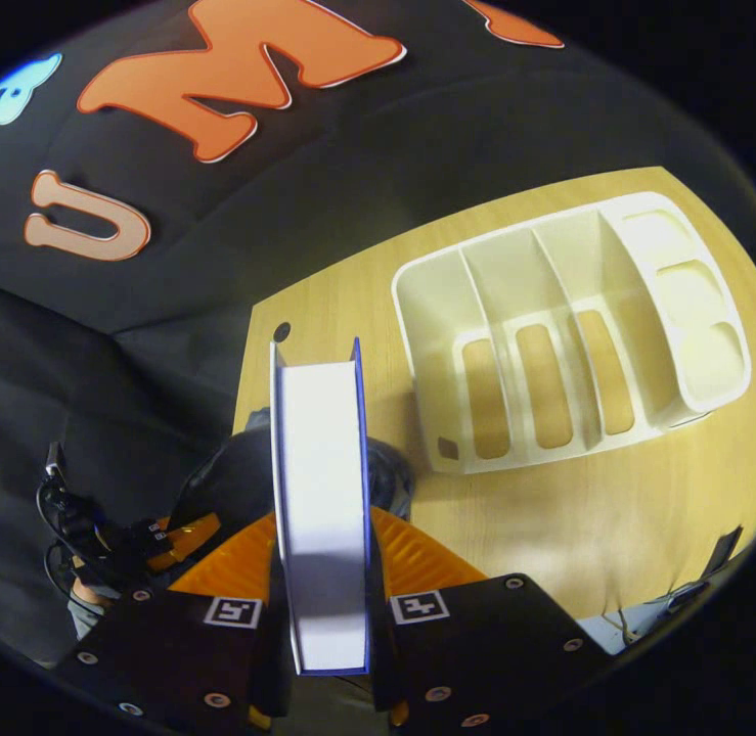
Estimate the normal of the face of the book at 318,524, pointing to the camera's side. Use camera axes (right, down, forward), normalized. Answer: [0.12, -0.29, -0.95]
